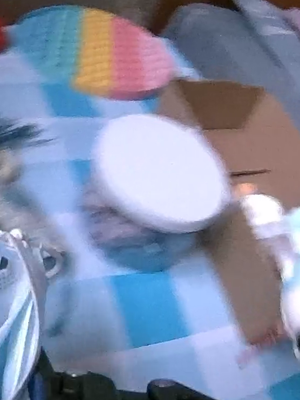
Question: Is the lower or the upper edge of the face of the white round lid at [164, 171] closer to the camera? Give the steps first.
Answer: Normal (right, down, forward): (0.37, -0.58, -0.73)
Result: The lower edge.

